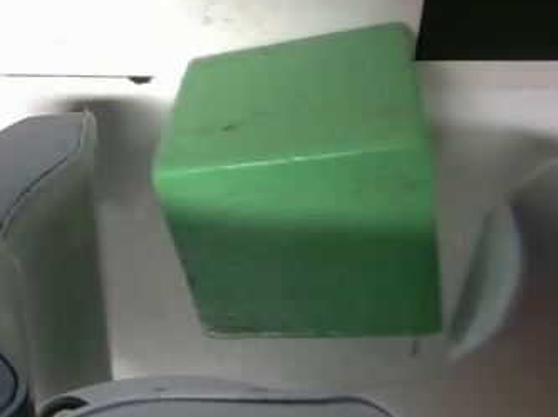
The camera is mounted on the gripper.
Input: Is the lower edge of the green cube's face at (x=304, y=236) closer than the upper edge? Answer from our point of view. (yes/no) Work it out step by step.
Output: Normal (right, down, forward): (-0.01, 0.58, -0.81)
Result: No.
